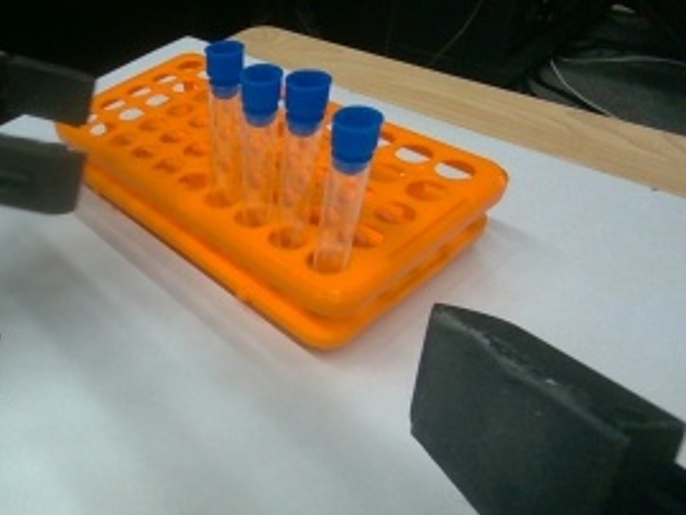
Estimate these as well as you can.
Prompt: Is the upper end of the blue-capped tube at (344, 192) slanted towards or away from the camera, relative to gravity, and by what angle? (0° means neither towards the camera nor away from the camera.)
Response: 5 degrees towards the camera.

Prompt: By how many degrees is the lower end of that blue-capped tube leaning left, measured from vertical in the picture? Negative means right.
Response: 11

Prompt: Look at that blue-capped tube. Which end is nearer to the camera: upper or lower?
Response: The upper end.

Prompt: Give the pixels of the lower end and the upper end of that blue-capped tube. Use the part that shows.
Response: (328, 272) and (360, 107)

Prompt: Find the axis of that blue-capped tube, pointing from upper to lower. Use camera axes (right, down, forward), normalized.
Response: x=-0.13, y=0.68, z=0.73

